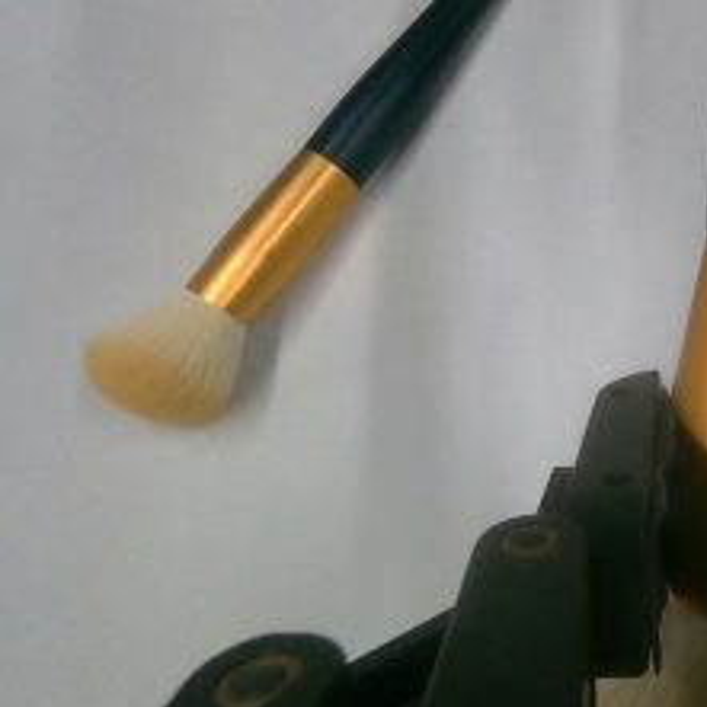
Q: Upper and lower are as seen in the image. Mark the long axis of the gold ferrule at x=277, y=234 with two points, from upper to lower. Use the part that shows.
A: x=335, y=166 and x=217, y=306
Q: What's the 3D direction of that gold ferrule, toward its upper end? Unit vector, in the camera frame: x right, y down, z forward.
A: [0.56, -0.82, 0.10]
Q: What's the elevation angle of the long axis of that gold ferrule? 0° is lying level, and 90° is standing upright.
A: 5°.
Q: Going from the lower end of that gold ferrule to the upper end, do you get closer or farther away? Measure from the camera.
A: Farther away.
